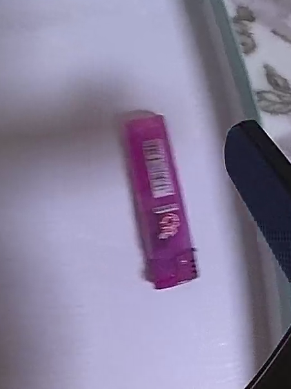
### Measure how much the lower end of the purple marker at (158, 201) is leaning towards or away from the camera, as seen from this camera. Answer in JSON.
{"direction": "towards", "degrees": 3}

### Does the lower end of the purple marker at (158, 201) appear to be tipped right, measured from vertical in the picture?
Yep

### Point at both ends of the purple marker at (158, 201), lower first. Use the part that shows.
(174, 286) and (140, 115)

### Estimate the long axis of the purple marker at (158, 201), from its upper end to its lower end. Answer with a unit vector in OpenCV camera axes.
(0.21, 0.98, -0.07)

